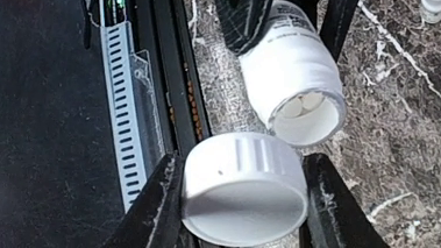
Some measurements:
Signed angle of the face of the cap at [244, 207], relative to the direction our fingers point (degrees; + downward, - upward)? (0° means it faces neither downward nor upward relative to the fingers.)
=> -3
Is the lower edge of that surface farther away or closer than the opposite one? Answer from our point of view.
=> farther away
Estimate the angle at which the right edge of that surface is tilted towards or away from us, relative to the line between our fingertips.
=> away from us by 3 deg
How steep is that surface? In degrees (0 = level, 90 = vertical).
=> 56 deg
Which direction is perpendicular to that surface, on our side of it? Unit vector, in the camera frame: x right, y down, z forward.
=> (0.01, 0.70, -0.72)
